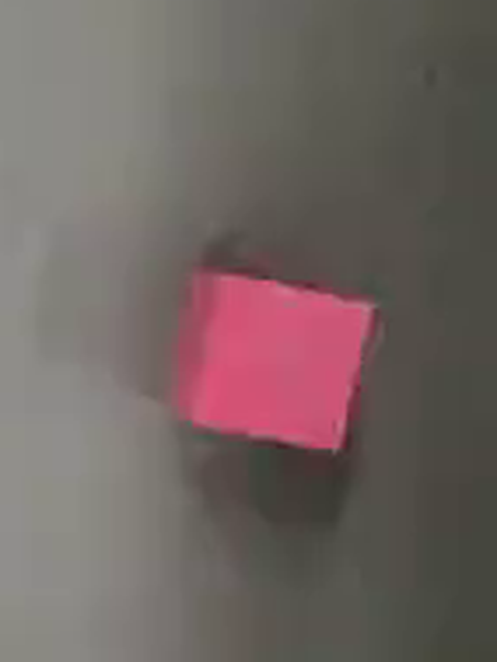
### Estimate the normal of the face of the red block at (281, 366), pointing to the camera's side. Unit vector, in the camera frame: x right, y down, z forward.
x=0.09, y=0.07, z=-0.99

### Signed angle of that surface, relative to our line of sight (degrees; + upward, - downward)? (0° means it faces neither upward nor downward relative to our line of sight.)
-6

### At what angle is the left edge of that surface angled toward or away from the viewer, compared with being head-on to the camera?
toward the viewer by 7°

